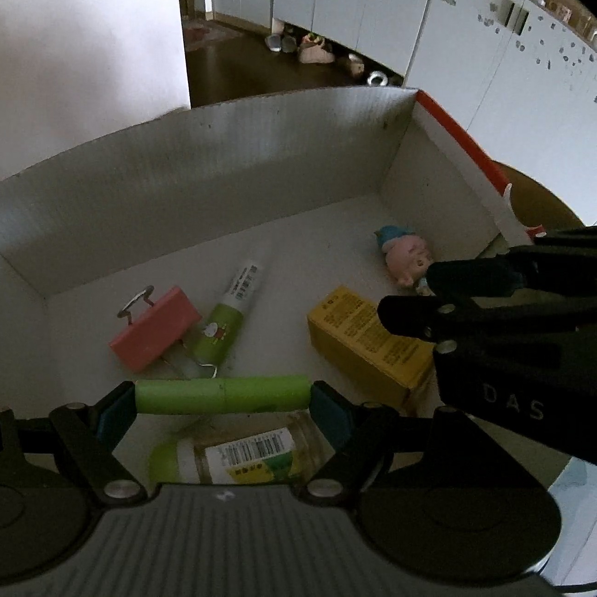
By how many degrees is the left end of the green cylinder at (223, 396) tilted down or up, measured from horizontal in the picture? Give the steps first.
Ends: left (135, 397); right (311, 392)
Result: 2 degrees down.

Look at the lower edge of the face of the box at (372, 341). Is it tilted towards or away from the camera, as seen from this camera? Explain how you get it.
Normal (right, down, forward): (-0.18, -0.64, -0.75)
Result: Towards.

